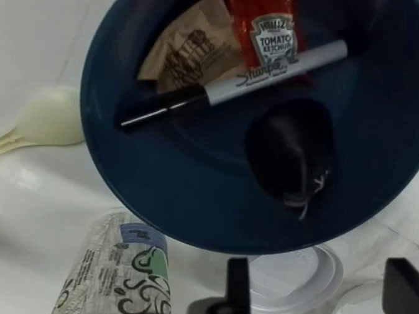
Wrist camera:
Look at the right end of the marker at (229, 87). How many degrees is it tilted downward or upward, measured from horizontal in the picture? 18 deg up
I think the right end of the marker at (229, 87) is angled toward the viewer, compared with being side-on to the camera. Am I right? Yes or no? no
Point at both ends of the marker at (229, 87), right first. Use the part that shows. (347, 49) and (116, 123)
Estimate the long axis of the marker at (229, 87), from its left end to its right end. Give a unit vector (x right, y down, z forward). [0.94, -0.32, 0.15]
